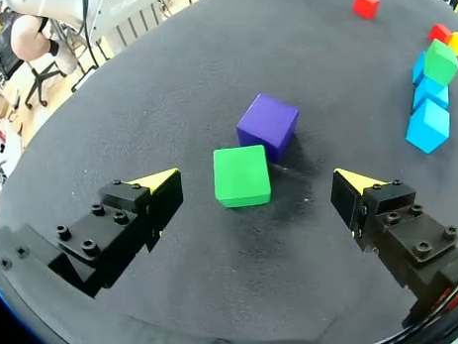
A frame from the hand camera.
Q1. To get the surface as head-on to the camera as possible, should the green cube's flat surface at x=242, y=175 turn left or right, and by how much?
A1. turn it right by 5°

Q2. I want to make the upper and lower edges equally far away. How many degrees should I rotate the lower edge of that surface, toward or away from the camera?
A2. turn it away from the camera by 14°

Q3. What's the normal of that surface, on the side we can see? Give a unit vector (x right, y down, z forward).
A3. [-0.15, -0.26, -0.95]

